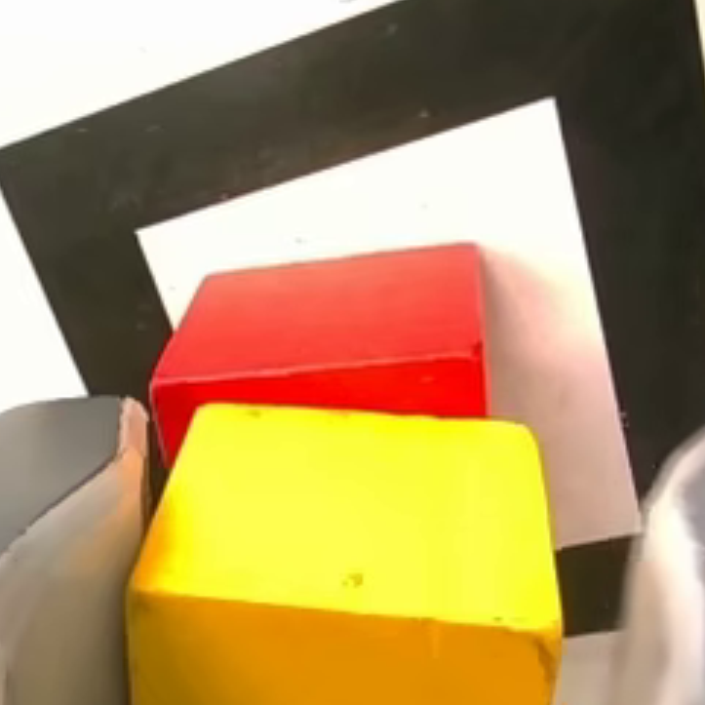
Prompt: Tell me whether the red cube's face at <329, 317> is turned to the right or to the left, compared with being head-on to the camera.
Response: To the left

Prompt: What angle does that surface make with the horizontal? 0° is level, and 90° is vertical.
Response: 90°

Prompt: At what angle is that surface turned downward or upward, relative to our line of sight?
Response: Upward by 69°

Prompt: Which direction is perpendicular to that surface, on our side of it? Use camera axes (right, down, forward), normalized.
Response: (-0.11, -0.91, -0.39)

